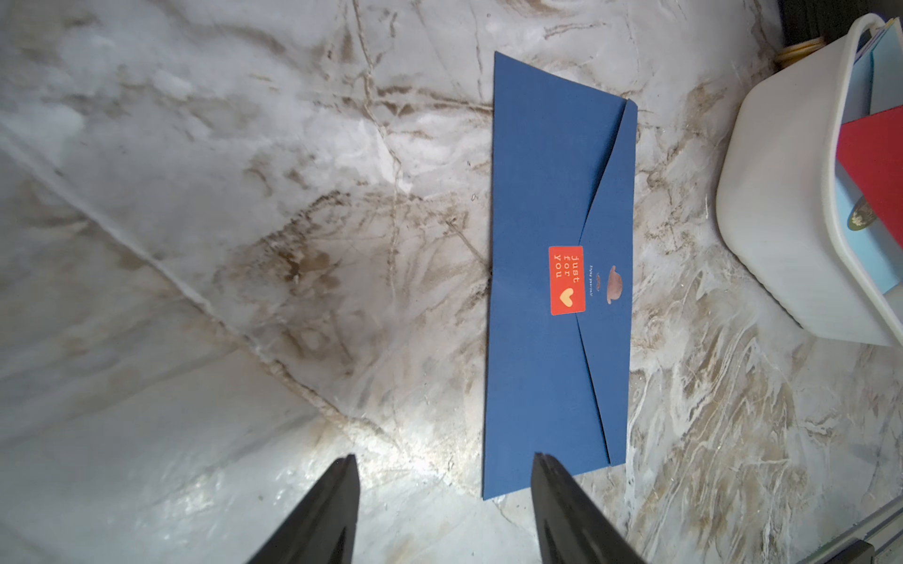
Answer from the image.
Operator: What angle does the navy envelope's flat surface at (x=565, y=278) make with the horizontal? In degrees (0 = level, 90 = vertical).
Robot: 0°
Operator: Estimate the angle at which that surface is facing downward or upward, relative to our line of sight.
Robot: 2° up
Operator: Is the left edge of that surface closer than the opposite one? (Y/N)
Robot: Y
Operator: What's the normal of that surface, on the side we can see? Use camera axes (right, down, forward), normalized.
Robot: [0.42, -0.02, -0.91]
